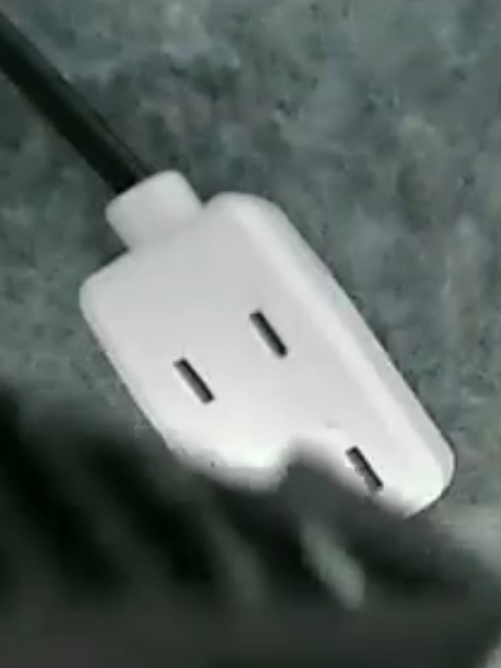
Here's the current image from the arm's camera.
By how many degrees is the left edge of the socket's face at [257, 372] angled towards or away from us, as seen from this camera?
away from us by 15°
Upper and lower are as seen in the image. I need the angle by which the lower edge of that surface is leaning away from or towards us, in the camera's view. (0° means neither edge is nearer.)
away from us by 2°
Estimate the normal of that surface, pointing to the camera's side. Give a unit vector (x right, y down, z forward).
(-0.26, -0.01, -0.97)
